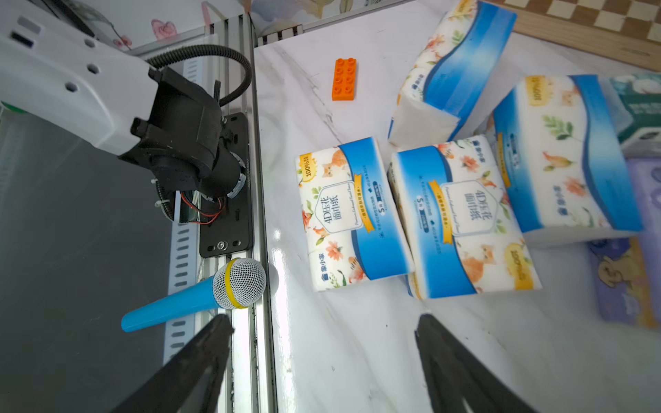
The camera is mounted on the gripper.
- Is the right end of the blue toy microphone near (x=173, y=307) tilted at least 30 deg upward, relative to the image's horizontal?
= No
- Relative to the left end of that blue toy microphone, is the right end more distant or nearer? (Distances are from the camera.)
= Nearer
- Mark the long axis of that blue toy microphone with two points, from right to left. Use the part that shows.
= (x=216, y=290) and (x=121, y=326)
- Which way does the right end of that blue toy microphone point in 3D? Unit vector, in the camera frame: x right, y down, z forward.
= x=0.92, y=-0.36, z=-0.14
